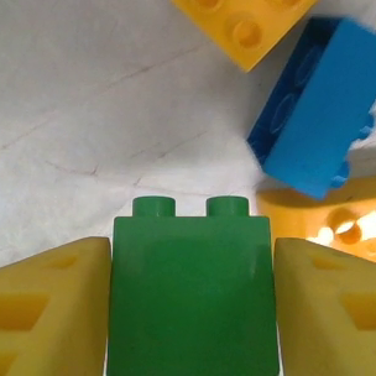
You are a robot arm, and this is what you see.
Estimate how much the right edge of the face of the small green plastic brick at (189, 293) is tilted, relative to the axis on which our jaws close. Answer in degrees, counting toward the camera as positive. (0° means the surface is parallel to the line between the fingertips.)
-2
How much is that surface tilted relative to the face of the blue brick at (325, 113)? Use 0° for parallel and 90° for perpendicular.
29°
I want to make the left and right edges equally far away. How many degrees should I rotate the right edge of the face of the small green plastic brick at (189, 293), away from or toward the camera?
turn it 2° toward the camera
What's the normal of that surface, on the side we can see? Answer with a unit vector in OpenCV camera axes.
[0.02, -0.15, -0.99]
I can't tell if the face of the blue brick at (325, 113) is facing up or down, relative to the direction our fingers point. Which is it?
up
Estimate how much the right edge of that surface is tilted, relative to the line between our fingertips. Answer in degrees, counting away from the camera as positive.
1
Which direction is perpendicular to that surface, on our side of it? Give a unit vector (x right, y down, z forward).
[0.02, 0.35, -0.94]
